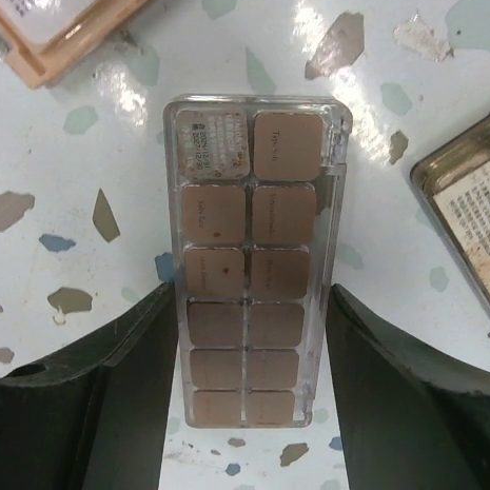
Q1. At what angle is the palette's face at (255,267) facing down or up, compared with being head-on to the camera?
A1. down by 31°

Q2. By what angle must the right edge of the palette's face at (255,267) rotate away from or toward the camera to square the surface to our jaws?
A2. turn it toward the camera by 1°

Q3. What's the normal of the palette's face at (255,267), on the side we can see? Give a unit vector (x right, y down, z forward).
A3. x=-0.01, y=0.47, z=-0.88

